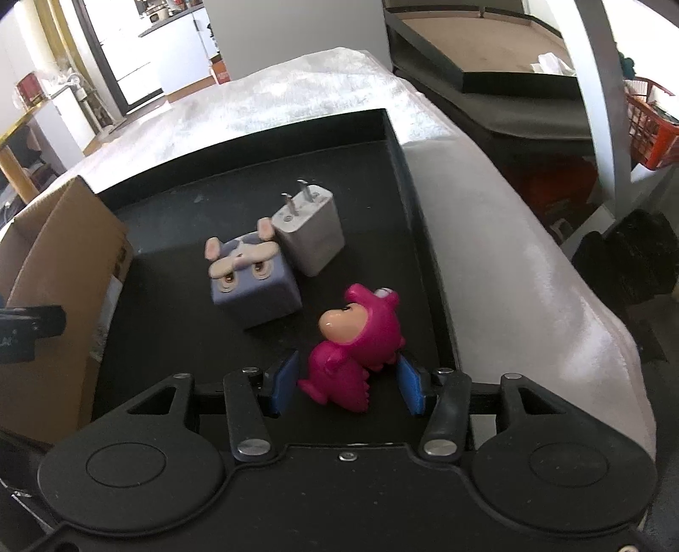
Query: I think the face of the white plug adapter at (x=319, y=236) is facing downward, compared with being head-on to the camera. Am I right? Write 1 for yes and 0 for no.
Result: 1
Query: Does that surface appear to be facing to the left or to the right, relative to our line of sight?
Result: right
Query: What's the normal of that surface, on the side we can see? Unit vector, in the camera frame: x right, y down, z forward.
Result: (0.72, 0.46, -0.51)
